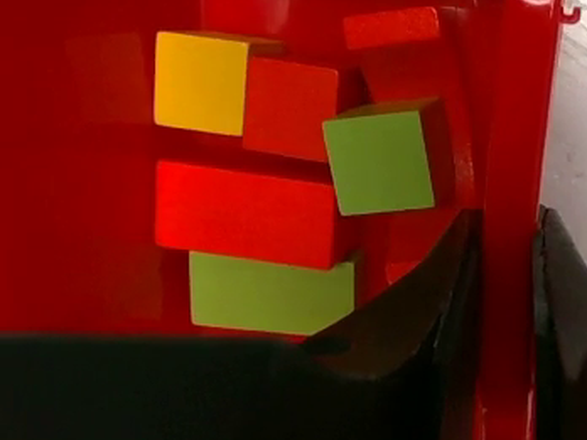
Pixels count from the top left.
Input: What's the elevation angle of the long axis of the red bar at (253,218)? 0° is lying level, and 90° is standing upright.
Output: 7 deg.
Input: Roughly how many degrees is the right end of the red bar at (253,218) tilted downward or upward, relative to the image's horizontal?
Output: Downward by 8 deg.
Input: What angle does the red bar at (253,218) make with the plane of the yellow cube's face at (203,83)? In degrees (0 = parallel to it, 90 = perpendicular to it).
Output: 4 deg.
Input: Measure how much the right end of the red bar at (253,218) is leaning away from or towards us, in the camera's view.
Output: Towards us by 25 deg.
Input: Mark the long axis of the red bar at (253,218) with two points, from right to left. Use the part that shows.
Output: (348,232) and (149,203)
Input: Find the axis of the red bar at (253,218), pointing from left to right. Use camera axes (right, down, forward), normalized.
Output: (0.92, 0.15, -0.37)
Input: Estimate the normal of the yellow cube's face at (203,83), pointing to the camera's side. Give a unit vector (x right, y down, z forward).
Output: (-0.34, 0.29, -0.89)
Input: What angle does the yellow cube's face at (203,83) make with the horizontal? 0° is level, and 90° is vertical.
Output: 4 deg.
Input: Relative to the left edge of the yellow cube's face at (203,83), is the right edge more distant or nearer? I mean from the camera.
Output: Nearer.
